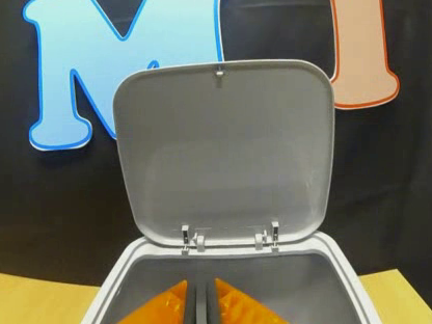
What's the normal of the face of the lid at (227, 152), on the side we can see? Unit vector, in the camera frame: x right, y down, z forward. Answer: x=-0.03, y=0.42, z=-0.91
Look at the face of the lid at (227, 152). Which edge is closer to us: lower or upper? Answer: The upper edge
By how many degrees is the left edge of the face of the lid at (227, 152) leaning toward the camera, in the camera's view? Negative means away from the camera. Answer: 0
